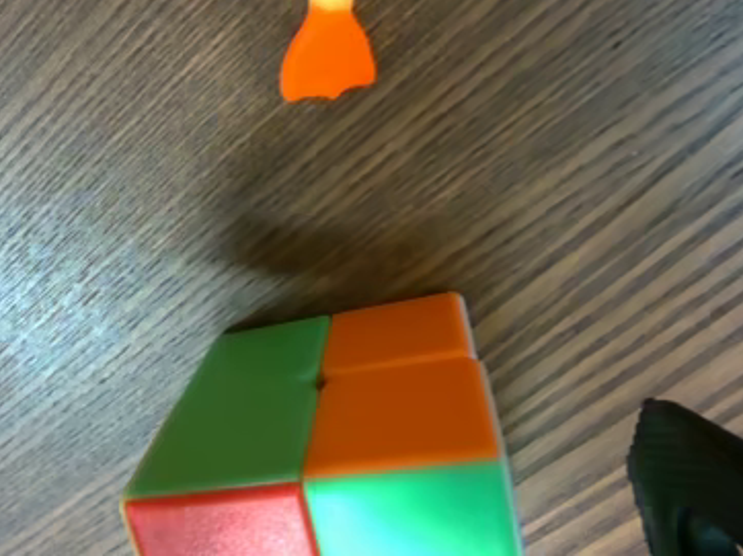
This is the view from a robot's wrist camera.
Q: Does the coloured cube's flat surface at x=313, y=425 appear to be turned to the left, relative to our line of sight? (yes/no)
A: Yes.
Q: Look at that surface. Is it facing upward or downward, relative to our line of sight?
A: Up.
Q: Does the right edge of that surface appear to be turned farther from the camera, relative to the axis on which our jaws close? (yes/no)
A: No.
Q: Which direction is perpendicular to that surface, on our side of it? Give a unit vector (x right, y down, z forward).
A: [-0.21, -0.90, -0.38]
